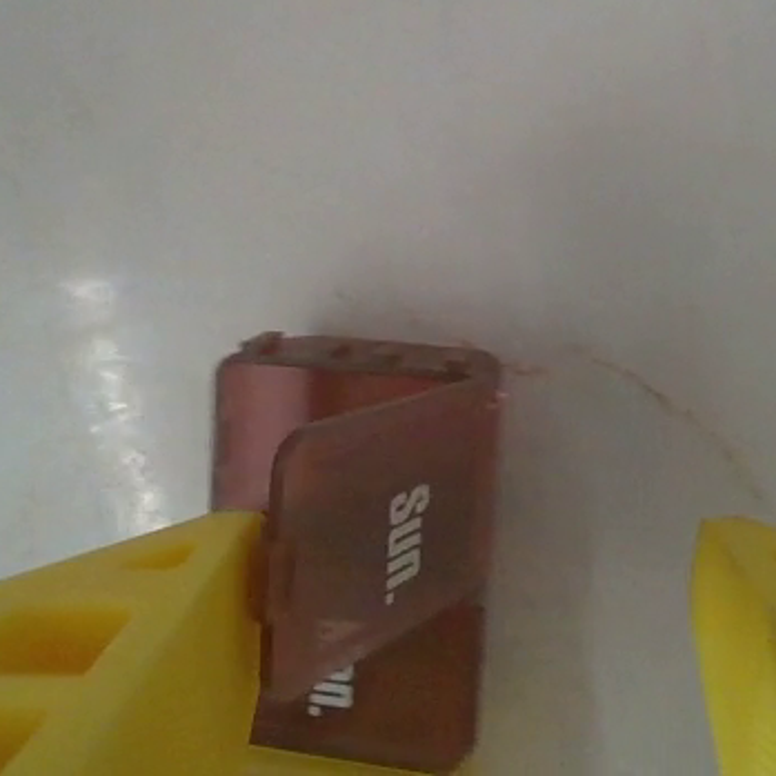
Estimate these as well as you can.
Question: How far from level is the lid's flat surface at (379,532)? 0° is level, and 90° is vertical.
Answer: 65°

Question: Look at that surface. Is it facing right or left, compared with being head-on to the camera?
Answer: right

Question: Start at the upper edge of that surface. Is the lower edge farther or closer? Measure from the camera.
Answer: farther

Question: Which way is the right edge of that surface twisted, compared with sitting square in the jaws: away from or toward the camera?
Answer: away from the camera

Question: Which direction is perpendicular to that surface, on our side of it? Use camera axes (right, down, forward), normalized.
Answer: [0.78, 0.10, -0.62]

